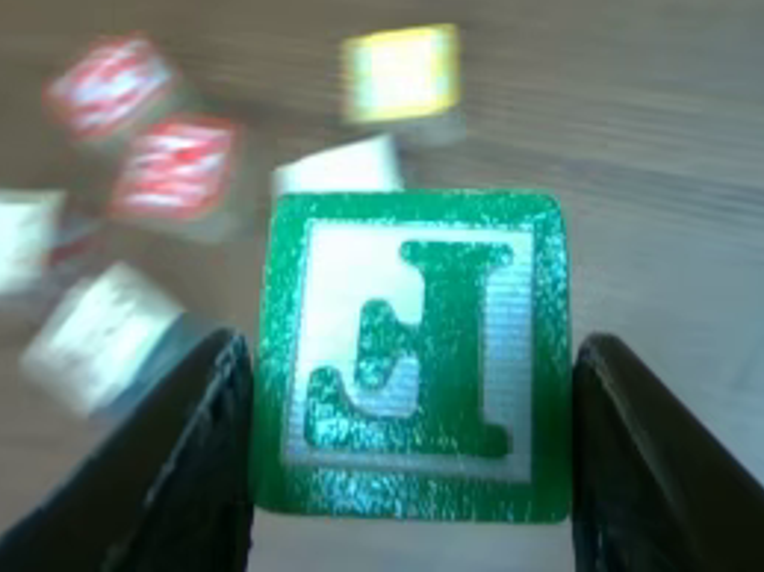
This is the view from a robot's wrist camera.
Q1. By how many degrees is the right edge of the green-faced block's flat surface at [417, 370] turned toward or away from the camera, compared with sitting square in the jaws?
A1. Toward by 8°

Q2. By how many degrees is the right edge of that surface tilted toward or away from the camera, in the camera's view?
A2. Toward by 8°

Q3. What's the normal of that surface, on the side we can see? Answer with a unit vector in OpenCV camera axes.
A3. [-0.18, -0.12, -0.98]

